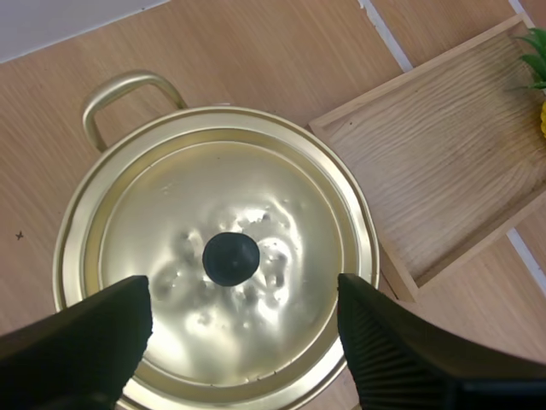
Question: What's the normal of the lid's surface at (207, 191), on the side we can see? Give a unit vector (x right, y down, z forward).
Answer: x=0.17, y=-0.15, z=-0.97

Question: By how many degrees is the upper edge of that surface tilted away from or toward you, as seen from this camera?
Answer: away by 11 degrees

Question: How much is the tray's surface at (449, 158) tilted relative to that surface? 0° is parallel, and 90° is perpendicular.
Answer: 1 degree

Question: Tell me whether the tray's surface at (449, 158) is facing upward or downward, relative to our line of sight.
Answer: up

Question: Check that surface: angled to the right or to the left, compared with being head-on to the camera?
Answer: right

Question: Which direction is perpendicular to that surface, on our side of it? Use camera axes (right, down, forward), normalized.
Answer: x=0.19, y=-0.15, z=-0.97

